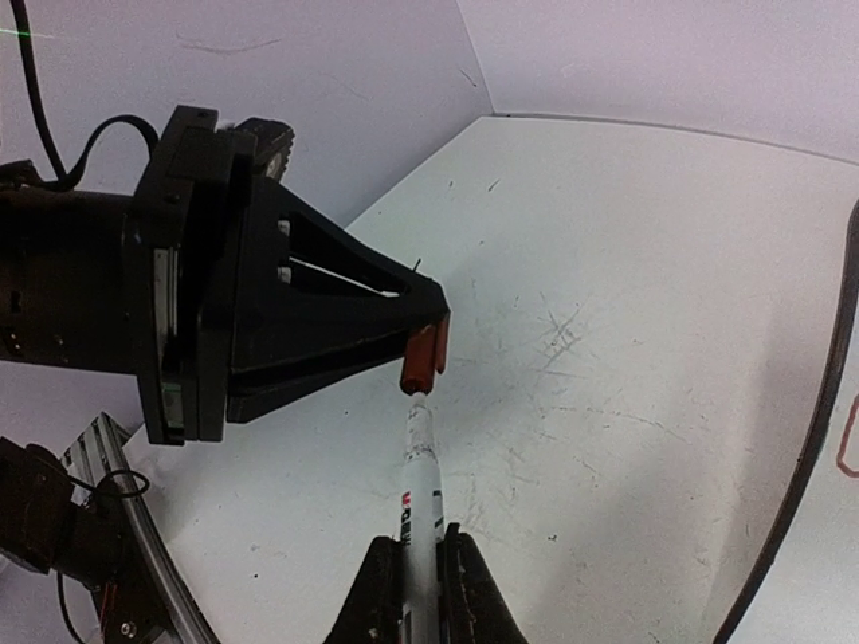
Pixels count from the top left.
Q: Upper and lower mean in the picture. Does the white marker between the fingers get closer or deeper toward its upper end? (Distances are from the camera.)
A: deeper
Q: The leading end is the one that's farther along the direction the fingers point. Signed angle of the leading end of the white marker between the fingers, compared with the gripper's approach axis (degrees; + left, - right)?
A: 0
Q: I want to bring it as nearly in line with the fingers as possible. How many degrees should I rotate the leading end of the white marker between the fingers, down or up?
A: turn it up by 3°
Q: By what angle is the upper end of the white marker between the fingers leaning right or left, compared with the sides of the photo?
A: 0°
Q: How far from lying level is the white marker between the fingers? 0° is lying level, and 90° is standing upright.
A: 20°
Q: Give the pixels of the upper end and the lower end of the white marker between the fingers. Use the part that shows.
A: (x=421, y=393) and (x=421, y=643)
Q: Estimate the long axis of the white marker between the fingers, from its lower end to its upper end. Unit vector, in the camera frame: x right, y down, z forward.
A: (-0.02, -0.40, 0.92)
